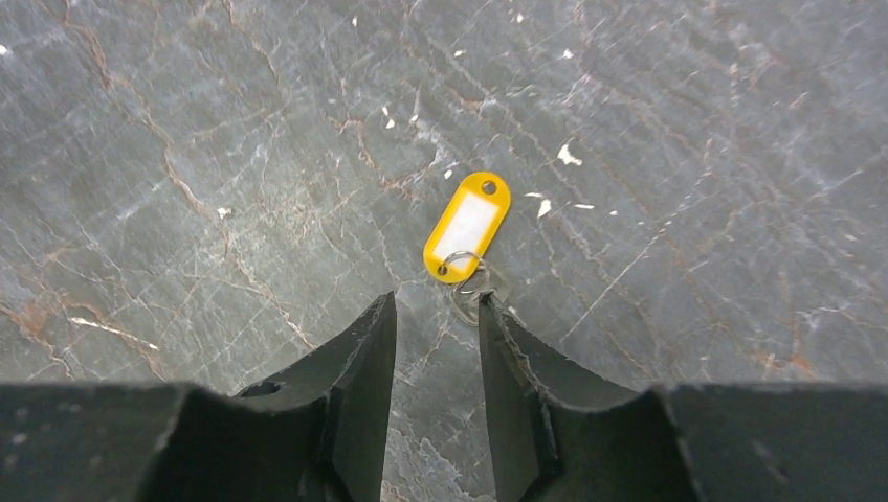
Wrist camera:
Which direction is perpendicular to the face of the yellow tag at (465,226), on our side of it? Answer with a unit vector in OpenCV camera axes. x=0.10, y=-0.13, z=-0.99
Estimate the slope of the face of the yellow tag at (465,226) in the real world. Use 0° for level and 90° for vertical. 1°
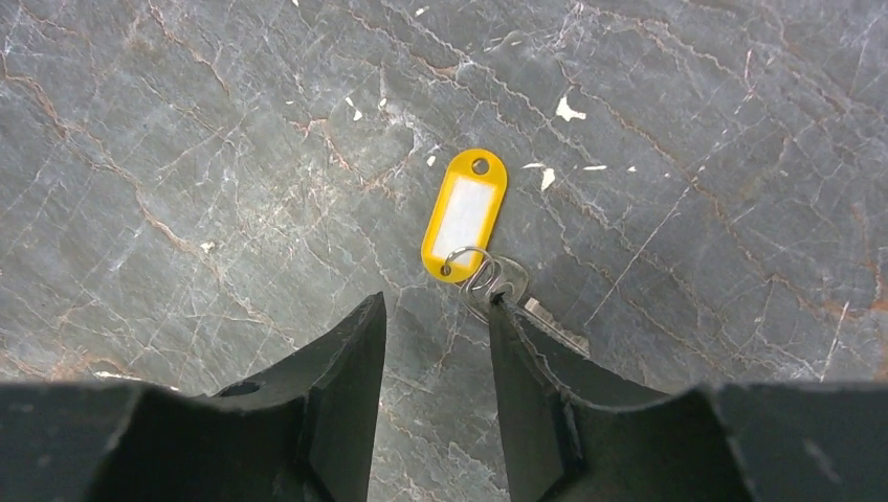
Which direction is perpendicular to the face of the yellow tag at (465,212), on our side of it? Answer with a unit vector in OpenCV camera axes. x=-0.04, y=0.02, z=-1.00
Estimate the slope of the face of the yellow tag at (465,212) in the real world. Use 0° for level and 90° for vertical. 1°
